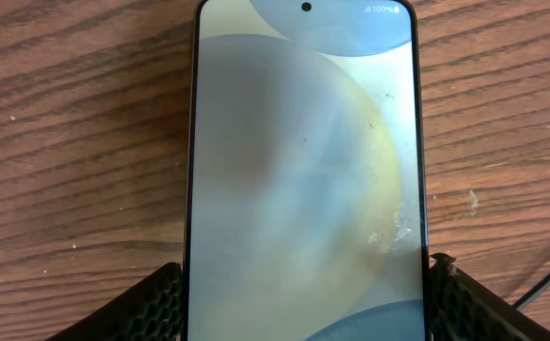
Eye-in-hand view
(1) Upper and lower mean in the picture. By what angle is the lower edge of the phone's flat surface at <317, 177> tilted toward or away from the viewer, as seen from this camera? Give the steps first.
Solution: Normal (right, down, forward): [-0.03, -0.09, -1.00]
Result: Toward the viewer by 4 degrees.
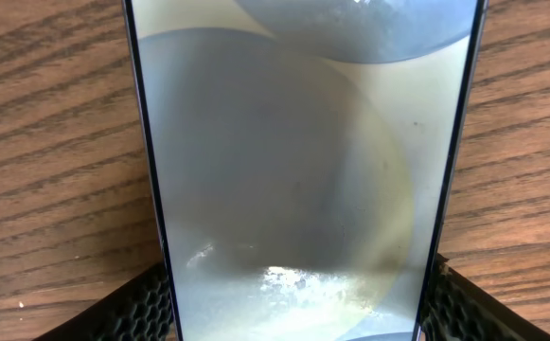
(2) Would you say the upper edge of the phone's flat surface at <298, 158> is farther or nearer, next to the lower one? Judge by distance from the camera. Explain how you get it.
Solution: Normal (right, down, forward): [-0.05, 0.33, -0.94]
Result: Nearer.
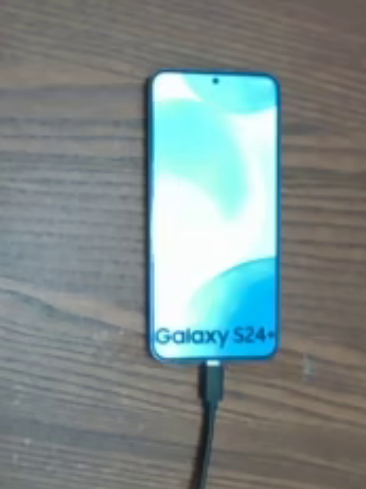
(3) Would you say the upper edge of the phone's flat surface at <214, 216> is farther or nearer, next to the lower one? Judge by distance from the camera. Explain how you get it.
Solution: Normal (right, down, forward): [0.36, -0.12, -0.92]
Result: Farther.
